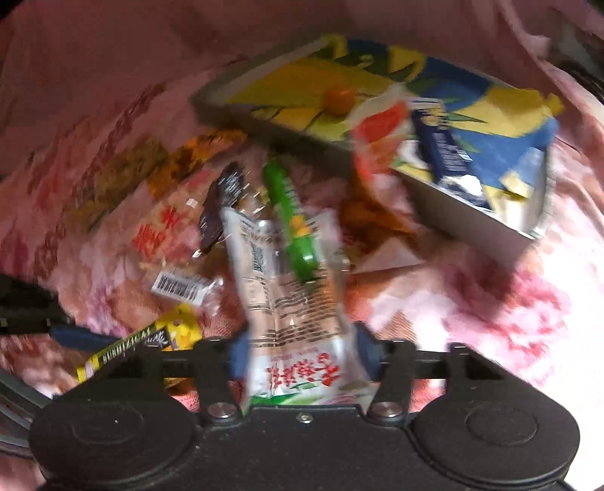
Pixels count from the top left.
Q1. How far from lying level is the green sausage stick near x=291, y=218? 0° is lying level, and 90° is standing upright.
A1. 6°

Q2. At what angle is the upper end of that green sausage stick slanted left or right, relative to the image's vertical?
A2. 20° left

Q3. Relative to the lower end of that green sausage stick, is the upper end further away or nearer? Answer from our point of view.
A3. Further away

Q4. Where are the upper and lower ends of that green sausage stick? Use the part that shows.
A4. x=268, y=157 and x=313, y=279

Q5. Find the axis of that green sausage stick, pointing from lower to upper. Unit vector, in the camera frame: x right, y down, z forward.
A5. (-0.29, -0.76, 0.58)

